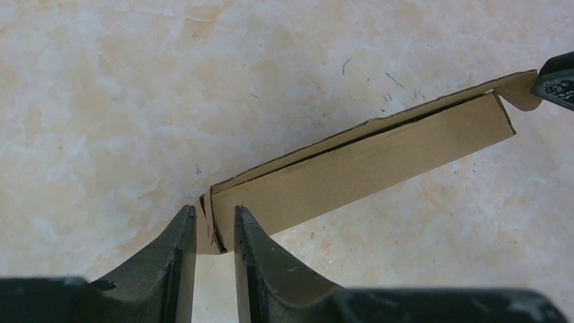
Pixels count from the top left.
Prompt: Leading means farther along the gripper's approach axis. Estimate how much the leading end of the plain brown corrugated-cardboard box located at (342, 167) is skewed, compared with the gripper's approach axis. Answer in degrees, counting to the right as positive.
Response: 68

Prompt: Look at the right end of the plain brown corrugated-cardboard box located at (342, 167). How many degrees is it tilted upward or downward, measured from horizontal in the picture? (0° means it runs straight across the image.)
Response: up by 20 degrees

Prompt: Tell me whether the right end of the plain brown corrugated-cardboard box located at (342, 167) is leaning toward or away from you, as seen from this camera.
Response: away

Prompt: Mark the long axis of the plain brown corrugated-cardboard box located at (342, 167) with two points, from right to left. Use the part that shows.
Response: (546, 92) and (187, 224)

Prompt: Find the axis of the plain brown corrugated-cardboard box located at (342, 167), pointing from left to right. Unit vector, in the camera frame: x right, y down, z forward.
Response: x=0.87, y=-0.31, z=0.39

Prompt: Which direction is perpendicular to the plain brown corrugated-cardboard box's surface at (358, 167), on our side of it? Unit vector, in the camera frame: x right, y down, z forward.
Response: x=0.38, y=-0.11, z=-0.92

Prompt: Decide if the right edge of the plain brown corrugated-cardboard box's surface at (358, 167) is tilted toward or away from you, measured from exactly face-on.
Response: away

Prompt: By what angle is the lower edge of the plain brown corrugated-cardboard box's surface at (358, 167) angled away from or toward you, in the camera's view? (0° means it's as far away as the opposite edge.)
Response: toward by 6 degrees

